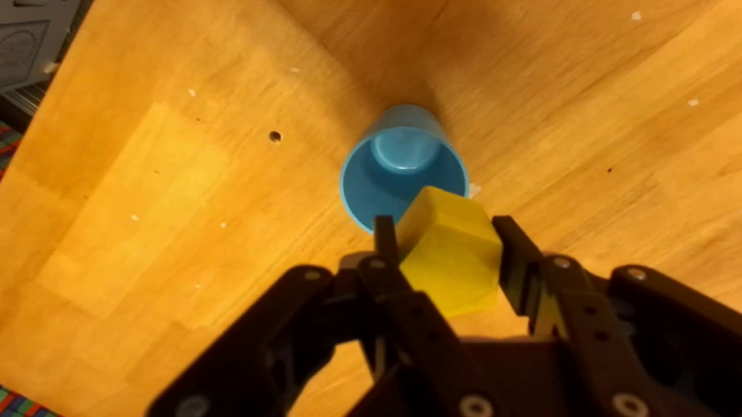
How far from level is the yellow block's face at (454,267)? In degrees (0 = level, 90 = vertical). 14°.
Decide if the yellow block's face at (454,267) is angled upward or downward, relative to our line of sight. Downward.
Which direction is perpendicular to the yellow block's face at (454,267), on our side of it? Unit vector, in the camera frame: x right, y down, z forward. x=0.00, y=0.32, z=-0.95
